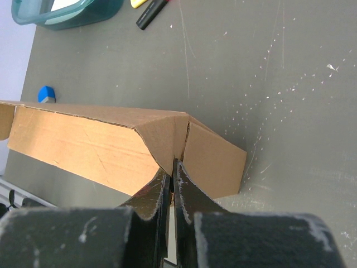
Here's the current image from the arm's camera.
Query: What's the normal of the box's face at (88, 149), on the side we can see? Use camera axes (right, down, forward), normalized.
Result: x=-0.50, y=-0.16, z=-0.85
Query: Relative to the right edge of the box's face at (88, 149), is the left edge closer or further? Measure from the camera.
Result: further
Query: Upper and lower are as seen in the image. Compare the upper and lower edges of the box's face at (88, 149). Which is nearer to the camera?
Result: lower
